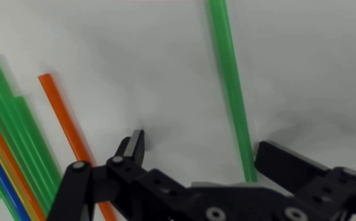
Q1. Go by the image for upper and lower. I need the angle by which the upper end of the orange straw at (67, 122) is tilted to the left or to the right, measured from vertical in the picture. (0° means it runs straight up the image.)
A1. 26° left

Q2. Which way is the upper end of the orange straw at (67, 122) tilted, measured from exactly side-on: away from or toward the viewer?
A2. Toward

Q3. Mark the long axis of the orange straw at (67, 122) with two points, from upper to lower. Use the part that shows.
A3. (44, 74) and (89, 168)

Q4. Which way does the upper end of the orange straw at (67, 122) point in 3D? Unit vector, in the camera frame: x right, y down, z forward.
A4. x=-0.25, y=-0.90, z=-0.35

